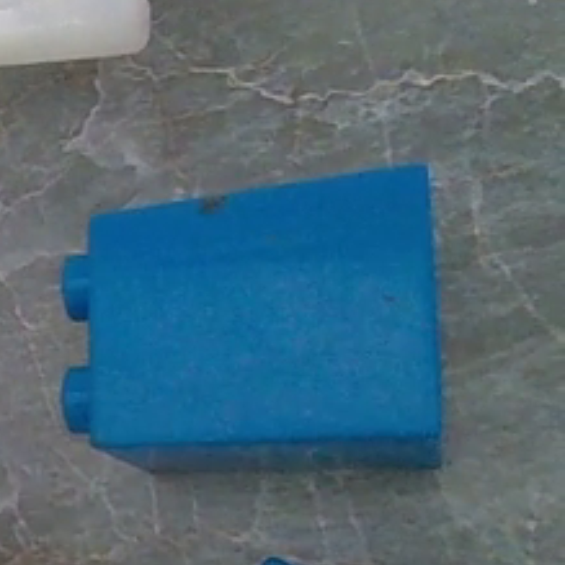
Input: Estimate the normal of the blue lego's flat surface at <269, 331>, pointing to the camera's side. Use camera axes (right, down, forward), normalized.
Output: [-0.13, -0.26, -0.96]
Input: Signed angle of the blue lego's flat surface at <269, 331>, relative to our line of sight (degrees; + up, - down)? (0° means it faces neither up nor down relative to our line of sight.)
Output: 13
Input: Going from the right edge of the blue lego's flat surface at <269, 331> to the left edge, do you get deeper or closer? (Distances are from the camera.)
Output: Deeper
